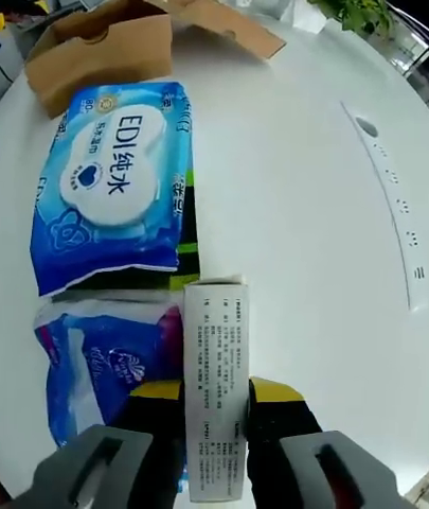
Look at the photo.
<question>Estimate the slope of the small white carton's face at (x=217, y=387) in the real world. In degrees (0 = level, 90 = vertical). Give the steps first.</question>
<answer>Normal (right, down, forward): (0.05, -0.36, -0.93)
Up: (0.12, -0.22, -0.97)
Result: 9°</answer>
